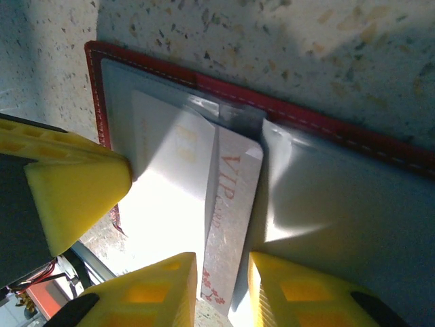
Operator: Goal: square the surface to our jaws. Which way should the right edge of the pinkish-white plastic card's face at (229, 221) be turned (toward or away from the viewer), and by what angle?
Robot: turn it 35° away from the viewer
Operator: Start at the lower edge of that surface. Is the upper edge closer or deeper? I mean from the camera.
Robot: closer
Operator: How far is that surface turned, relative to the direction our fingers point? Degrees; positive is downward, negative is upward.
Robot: 3
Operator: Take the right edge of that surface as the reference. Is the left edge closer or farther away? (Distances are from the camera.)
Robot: farther away
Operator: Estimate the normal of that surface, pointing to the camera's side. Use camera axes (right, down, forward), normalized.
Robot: x=-0.58, y=0.39, z=-0.71
